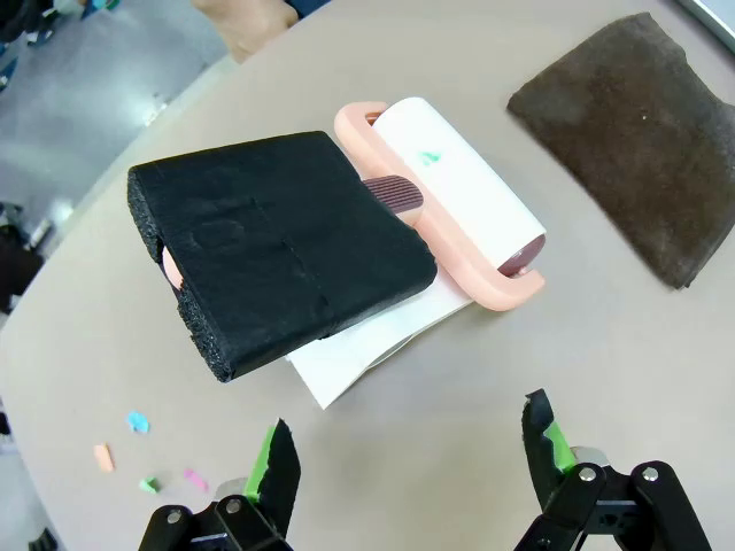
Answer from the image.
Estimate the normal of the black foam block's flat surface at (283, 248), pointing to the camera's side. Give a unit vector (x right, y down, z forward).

(0.40, -0.54, -0.74)

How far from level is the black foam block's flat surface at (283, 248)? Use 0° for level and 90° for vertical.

42°

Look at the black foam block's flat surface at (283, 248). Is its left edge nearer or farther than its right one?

Nearer

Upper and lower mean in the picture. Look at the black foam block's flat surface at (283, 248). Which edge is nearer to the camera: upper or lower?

Lower

